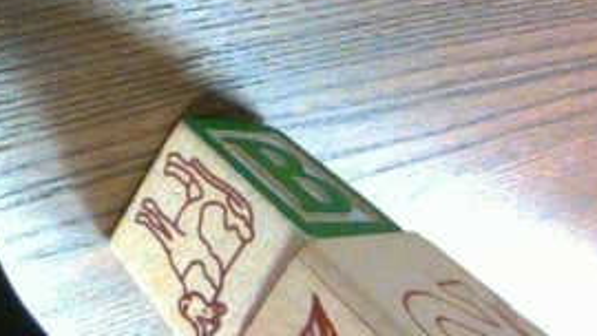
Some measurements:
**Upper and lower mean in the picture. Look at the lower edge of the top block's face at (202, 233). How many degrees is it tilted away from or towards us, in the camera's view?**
0 degrees

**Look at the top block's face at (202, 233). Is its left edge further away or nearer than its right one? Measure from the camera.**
further away

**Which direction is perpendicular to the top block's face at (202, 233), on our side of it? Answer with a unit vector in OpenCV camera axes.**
[-0.55, -0.05, -0.83]

